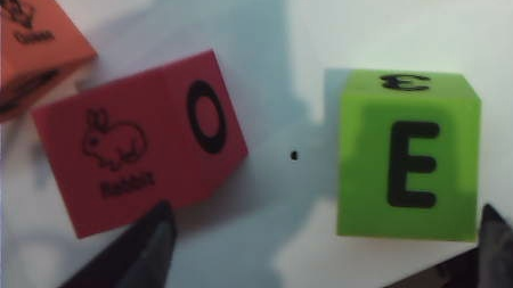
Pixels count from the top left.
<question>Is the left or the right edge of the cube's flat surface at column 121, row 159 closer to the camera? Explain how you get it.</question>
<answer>Normal (right, down, forward): (-0.23, 0.28, -0.93)
Result: Right</answer>
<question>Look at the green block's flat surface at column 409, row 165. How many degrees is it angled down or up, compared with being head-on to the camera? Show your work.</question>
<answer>Normal (right, down, forward): (-0.24, 0.27, -0.93)
Result: 18° down</answer>
